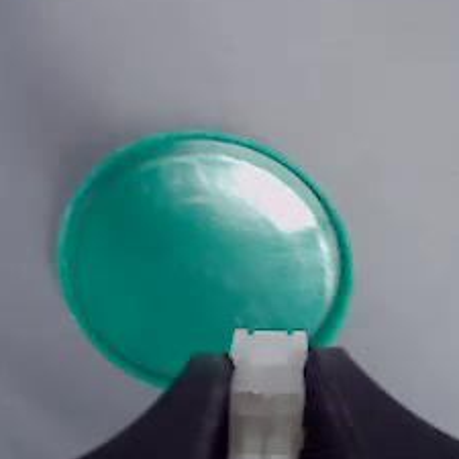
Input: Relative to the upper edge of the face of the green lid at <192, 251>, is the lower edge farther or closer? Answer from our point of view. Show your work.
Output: Normal (right, down, forward): (-0.03, 0.19, -0.98)
Result: Farther.
